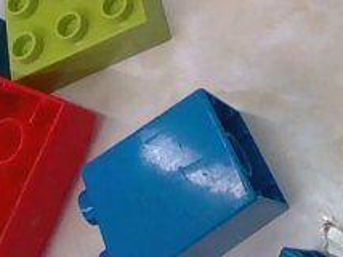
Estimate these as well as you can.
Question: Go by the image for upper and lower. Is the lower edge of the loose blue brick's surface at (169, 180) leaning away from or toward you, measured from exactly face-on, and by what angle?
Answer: Toward by 7 deg

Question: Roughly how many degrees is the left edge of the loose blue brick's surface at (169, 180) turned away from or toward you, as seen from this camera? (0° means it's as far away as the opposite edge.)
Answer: Away by 24 deg

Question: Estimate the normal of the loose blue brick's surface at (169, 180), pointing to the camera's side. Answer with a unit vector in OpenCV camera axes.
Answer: (-0.41, -0.18, -0.90)

